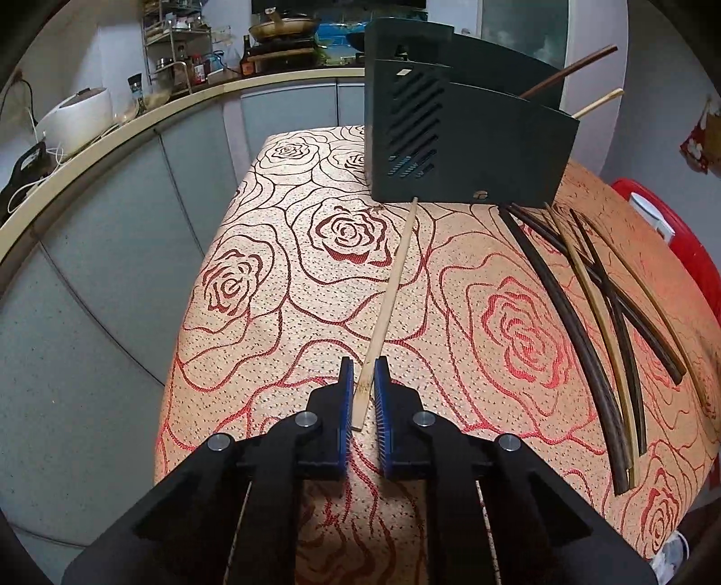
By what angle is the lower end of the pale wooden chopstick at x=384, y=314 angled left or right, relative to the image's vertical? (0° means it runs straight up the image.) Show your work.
Ends: lower x=350, y=429; upper x=416, y=197
Result: 16 degrees left.
